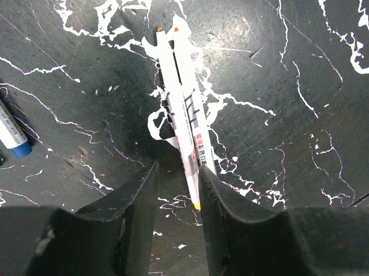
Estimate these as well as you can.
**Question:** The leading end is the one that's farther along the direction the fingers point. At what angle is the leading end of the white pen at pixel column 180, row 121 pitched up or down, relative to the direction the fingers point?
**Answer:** Up by 67°

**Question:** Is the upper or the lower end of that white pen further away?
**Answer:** The lower end

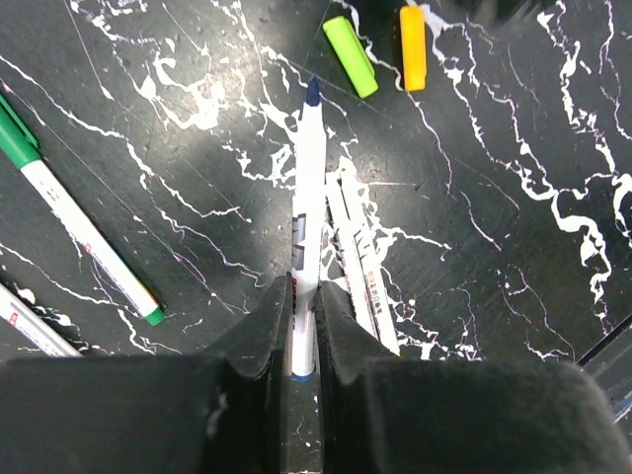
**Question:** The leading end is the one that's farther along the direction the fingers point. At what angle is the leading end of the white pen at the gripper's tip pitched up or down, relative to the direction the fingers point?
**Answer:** Up by 74°

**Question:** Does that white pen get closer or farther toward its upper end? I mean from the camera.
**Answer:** Closer

